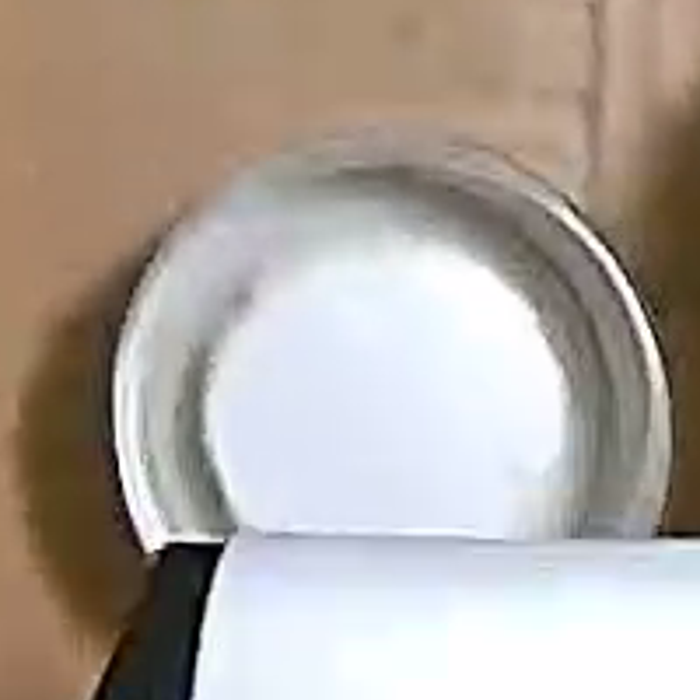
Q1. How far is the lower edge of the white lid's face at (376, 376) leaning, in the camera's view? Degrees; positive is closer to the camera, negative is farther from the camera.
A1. -1

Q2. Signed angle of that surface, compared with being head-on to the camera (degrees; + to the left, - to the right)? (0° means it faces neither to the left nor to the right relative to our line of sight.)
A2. -7

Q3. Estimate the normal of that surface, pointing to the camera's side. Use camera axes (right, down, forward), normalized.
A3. (0.11, 0.00, -0.99)

